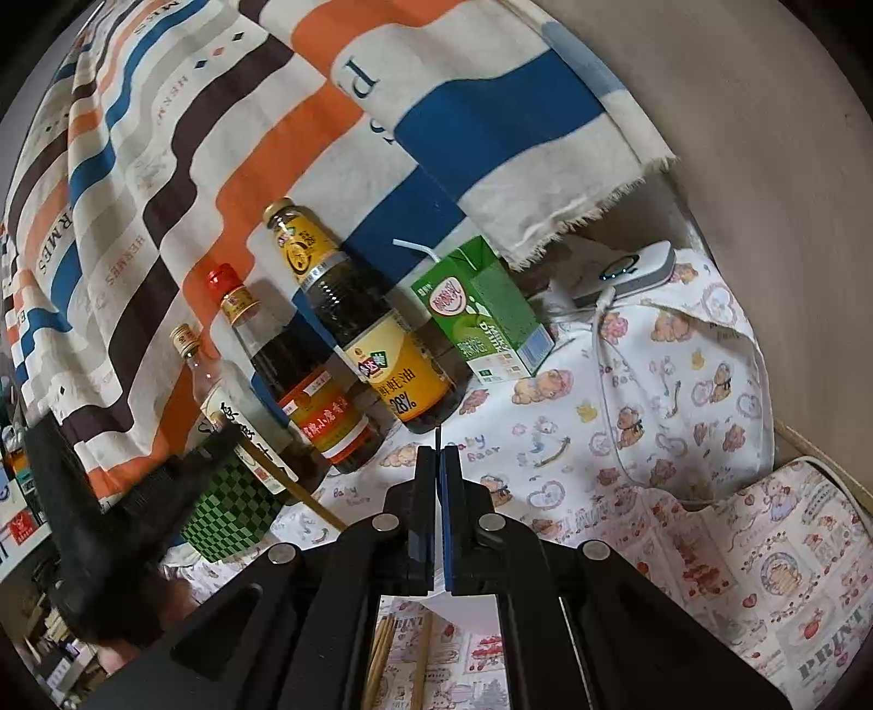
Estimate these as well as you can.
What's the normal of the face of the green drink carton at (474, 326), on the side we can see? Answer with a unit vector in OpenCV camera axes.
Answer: [-0.67, 0.58, -0.47]
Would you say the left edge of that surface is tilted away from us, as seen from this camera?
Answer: Yes
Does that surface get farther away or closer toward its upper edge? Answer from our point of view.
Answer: Closer
